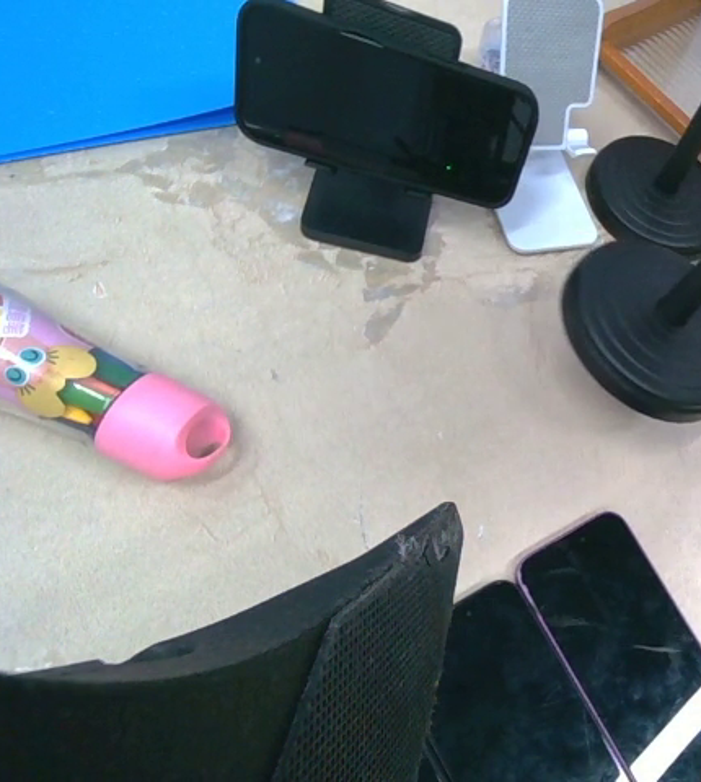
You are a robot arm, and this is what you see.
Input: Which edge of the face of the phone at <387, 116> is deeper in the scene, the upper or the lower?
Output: the lower edge
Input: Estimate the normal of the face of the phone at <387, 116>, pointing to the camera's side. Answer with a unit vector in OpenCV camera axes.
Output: x=-0.14, y=0.67, z=-0.73
